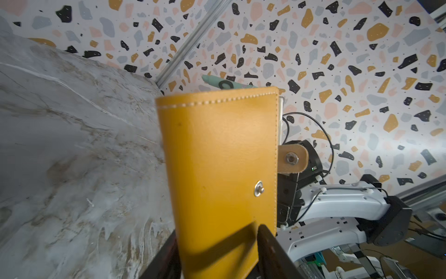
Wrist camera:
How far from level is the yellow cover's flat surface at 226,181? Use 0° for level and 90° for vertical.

51 degrees

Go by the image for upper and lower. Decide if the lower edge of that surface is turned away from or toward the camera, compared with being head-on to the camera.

away from the camera

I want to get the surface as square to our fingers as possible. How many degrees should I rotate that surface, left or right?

turn it 39 degrees left

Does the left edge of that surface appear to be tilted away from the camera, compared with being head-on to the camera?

no

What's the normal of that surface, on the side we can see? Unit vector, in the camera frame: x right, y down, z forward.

(0.64, 0.13, -0.76)

